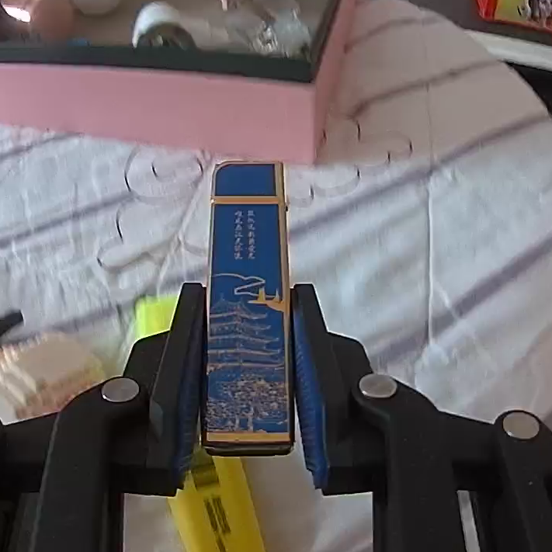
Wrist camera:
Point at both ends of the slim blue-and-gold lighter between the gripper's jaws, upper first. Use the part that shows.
column 251, row 161 and column 250, row 456
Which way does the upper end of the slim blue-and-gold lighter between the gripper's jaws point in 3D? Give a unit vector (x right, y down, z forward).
[-0.03, -0.82, 0.57]
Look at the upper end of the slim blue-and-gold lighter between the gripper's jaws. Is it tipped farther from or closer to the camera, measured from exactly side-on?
farther
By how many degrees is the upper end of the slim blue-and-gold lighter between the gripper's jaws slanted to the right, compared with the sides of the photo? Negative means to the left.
0
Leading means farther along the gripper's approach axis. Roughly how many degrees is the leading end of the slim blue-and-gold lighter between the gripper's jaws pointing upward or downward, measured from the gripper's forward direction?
up by 29°
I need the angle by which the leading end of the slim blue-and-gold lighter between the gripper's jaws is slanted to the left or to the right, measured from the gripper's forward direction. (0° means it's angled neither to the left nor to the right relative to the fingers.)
right by 1°
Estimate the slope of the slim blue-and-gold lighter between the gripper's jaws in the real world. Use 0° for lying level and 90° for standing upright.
1°
